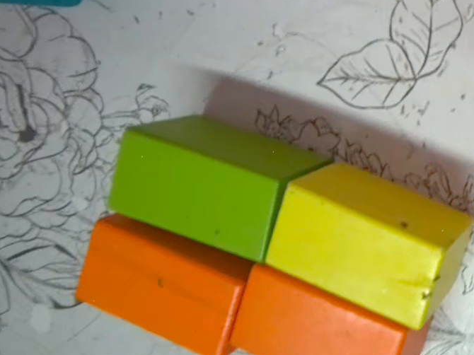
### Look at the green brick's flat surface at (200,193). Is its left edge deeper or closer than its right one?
Deeper

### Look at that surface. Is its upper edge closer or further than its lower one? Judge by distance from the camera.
Closer

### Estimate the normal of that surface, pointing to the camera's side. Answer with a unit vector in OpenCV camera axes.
(-0.65, 0.22, -0.73)

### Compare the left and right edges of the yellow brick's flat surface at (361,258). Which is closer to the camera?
The right edge

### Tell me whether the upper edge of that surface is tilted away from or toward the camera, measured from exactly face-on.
Toward the camera

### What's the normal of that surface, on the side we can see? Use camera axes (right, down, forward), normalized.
(-0.66, 0.23, -0.72)

